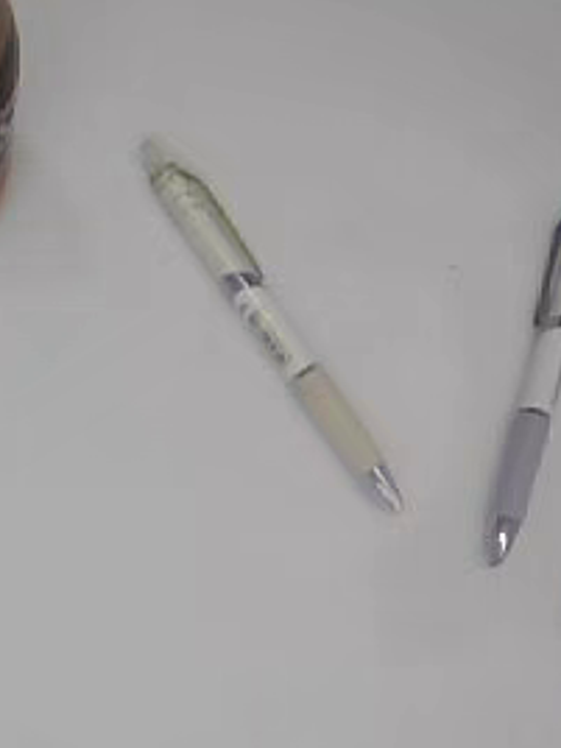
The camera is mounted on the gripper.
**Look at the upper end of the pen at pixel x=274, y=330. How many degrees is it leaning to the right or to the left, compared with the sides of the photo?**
34 degrees to the left

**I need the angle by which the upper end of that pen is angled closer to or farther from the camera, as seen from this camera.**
13 degrees farther from the camera

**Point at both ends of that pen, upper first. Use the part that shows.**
x=148, y=139 and x=396, y=512

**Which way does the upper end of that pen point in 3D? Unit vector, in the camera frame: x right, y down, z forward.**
(-0.55, -0.81, 0.20)

